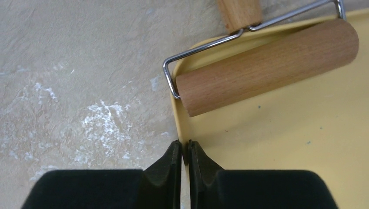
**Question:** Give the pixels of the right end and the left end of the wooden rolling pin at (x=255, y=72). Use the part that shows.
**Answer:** (x=357, y=36) and (x=180, y=98)

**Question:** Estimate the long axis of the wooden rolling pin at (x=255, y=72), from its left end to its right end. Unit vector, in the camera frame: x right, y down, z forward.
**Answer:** x=0.94, y=-0.32, z=-0.12

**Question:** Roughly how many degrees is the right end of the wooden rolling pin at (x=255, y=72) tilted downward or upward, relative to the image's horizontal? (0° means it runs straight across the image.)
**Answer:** 19 degrees up

